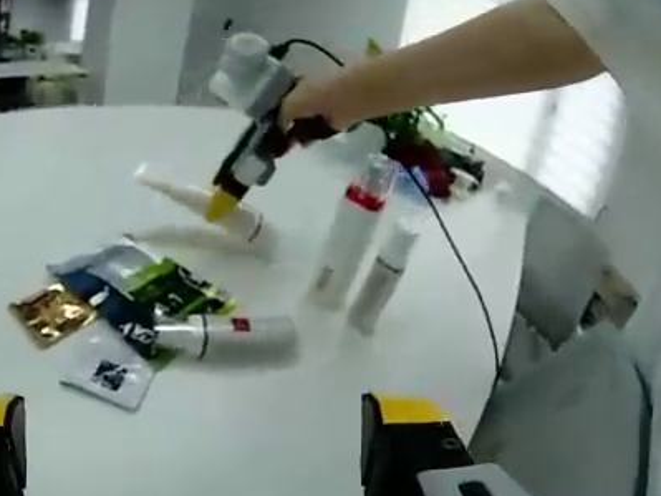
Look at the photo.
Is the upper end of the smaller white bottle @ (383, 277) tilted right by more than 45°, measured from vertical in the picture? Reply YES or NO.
NO
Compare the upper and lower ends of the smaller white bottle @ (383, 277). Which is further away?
Lower
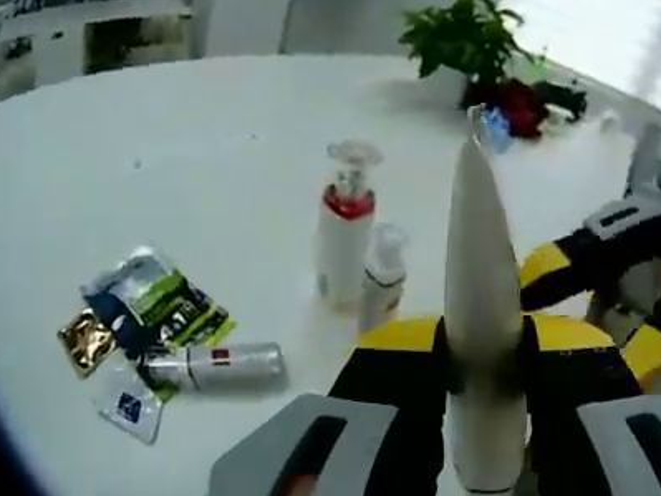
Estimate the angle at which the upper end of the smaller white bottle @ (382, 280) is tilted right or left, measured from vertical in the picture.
10° right
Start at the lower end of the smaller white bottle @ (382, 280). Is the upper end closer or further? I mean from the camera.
Closer
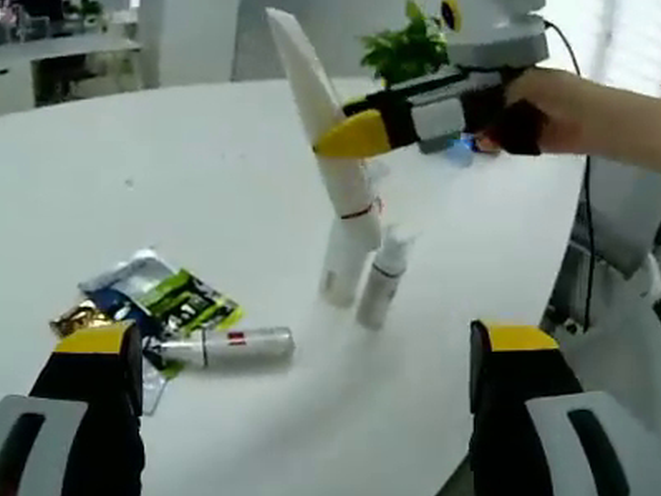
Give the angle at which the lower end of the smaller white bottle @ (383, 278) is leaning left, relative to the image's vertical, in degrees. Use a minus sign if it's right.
21
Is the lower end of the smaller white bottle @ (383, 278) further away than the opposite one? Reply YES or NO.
YES
